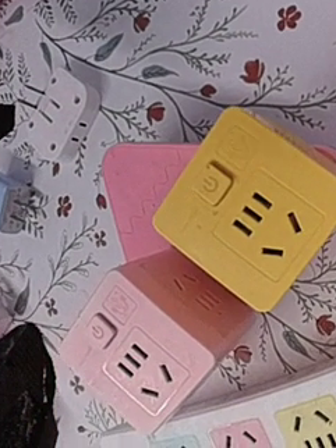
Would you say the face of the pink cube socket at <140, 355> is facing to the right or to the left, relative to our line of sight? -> Left
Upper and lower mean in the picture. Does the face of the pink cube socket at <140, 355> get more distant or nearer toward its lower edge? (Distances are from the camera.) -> More distant
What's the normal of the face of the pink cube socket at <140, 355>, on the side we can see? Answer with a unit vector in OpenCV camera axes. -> (-0.43, 0.11, -0.90)
